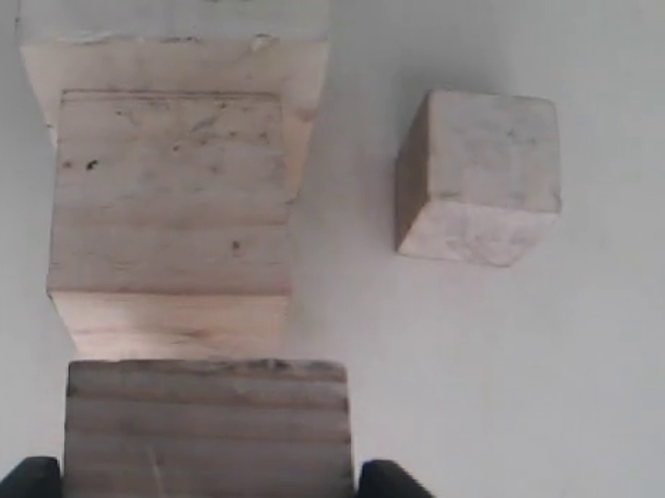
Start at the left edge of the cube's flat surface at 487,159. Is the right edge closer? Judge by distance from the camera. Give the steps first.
Normal (right, down, forward): [0.14, -0.41, -0.90]
Result: no

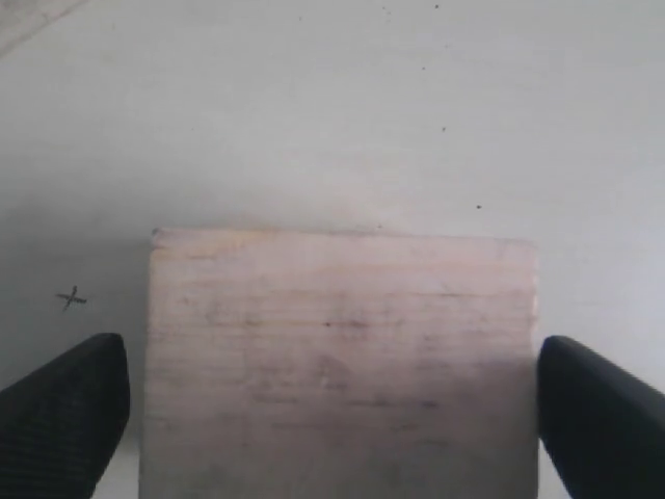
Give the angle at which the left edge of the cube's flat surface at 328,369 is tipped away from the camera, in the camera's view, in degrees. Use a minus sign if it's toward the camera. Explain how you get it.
Normal (right, down, forward): [0.06, -0.03, -1.00]
Result: -3

